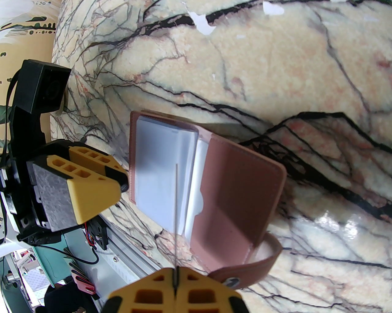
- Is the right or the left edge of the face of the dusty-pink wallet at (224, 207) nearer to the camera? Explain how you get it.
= Normal (right, down, forward): (-0.78, 0.07, -0.62)
Result: Right
